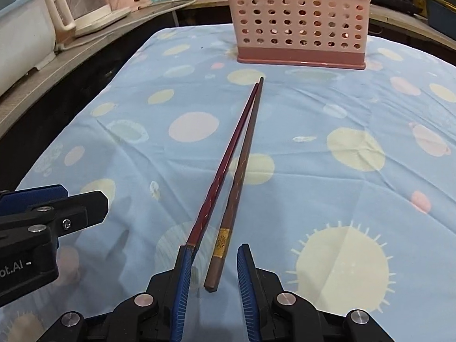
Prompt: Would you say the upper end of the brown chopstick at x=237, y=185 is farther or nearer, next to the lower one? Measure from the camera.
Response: Farther.

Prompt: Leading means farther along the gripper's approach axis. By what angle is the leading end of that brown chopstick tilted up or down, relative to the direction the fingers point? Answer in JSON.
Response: {"direction": "up", "degrees": 41}

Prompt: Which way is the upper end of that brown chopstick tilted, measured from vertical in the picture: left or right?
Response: Right.

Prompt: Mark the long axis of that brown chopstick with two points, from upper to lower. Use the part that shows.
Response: x=262, y=77 and x=209, y=291

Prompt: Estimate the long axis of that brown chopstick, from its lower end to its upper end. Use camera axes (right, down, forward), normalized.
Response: (0.21, -0.74, 0.64)

